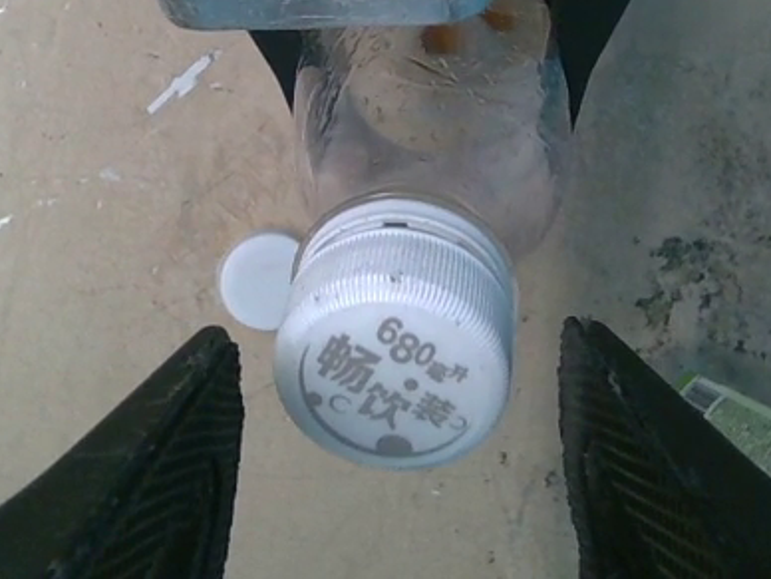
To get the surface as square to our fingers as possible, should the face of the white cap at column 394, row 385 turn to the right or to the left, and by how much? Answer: Turn it 4 degrees right.
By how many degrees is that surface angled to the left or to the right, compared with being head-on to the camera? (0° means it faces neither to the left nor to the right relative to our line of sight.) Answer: 6 degrees left.
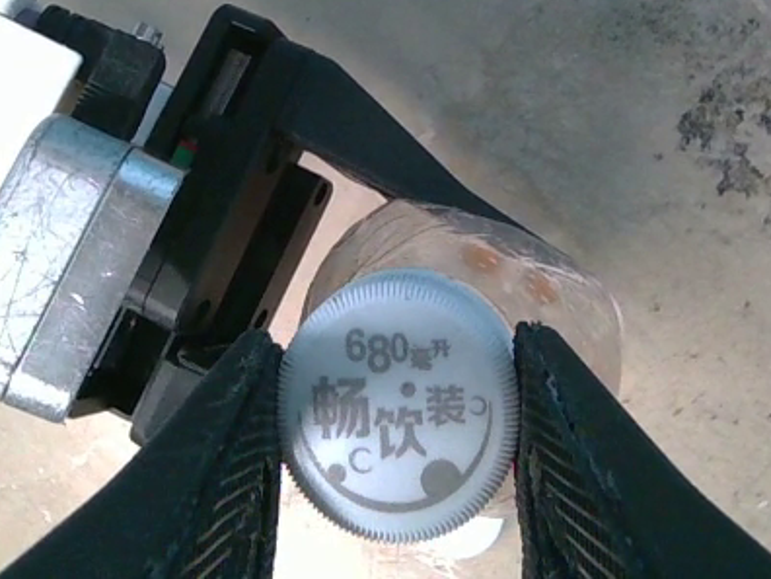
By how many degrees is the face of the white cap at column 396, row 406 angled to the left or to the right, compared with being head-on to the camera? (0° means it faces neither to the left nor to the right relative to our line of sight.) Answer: 2 degrees left.
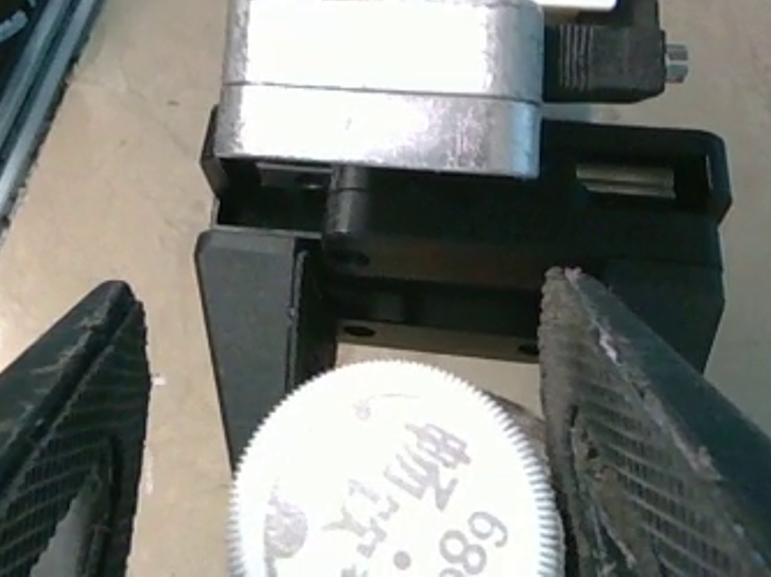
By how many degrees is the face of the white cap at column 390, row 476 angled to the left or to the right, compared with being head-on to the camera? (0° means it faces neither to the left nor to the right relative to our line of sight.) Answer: 2 degrees left.
